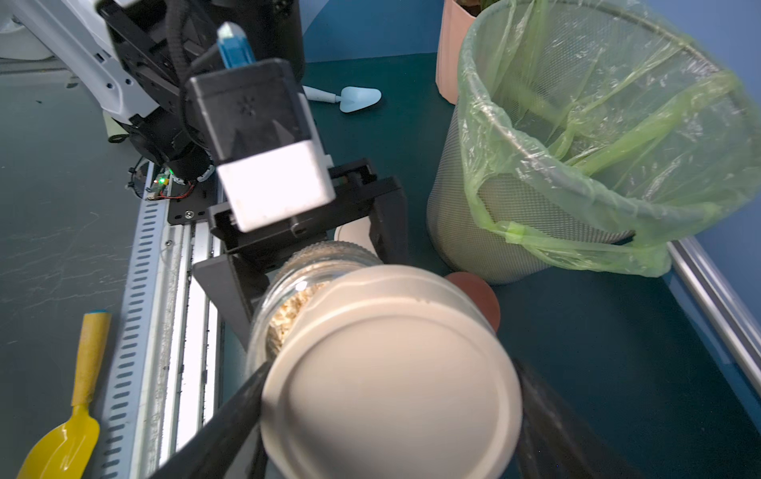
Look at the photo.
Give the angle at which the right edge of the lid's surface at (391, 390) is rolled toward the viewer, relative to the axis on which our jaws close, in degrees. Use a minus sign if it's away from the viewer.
-1

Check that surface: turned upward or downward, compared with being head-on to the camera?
down

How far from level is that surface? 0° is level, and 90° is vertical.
39°

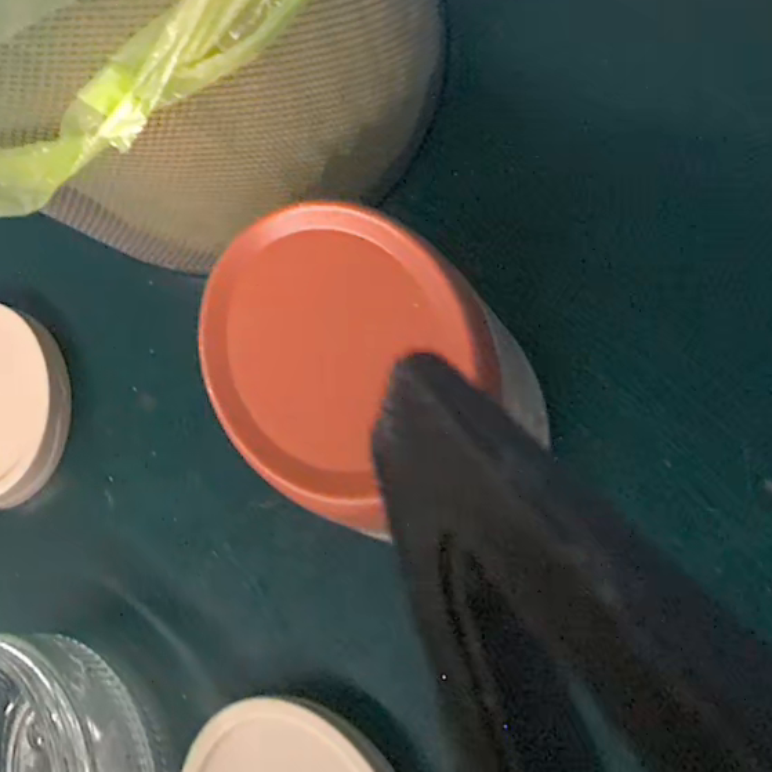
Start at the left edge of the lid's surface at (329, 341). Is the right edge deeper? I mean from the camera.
no

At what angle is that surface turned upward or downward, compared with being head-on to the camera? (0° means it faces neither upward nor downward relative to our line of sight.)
11° up

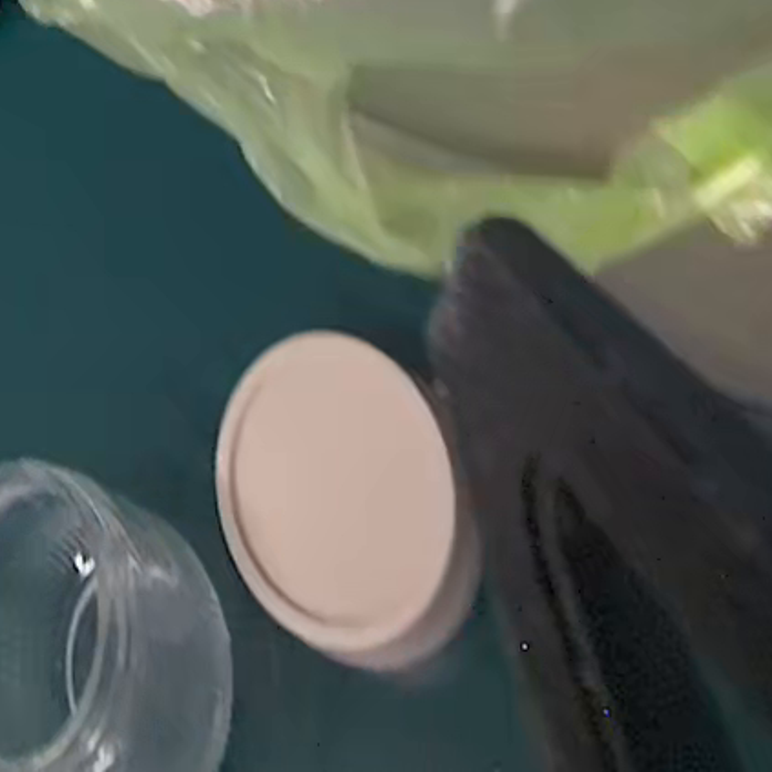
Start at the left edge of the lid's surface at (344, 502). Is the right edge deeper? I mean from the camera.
no

